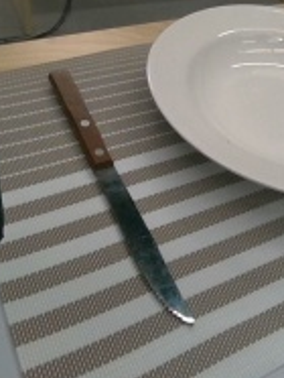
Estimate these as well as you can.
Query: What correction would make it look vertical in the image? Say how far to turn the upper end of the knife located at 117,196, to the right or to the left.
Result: Turn it to the right by 26°.
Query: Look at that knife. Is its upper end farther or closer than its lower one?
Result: Farther.
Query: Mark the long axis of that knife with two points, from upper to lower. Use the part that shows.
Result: 55,70 and 182,328
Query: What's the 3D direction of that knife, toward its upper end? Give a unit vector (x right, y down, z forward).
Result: (-0.41, -0.76, 0.50)
